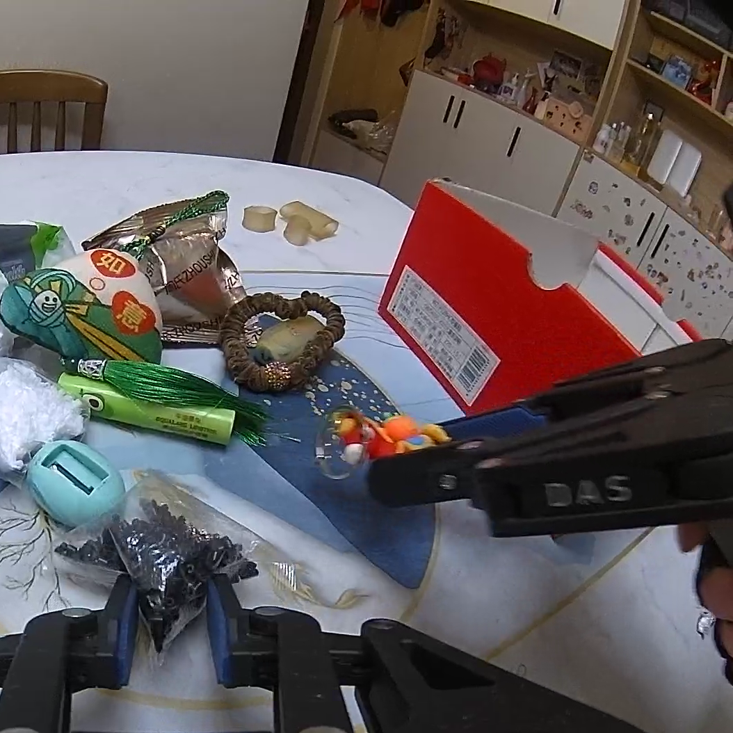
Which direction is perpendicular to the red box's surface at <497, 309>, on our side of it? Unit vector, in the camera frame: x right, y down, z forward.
[-0.76, 0.07, -0.65]
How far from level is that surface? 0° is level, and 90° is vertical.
90 degrees
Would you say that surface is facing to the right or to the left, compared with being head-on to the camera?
Left
